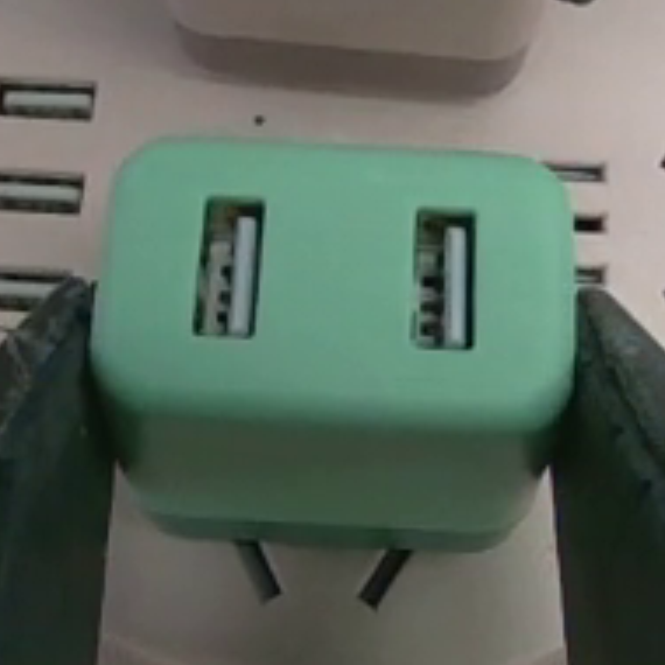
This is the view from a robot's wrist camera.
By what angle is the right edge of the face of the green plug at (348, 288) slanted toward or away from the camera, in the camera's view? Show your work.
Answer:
Normal (right, down, forward): [0.02, -0.28, -0.96]
Result: 2° away
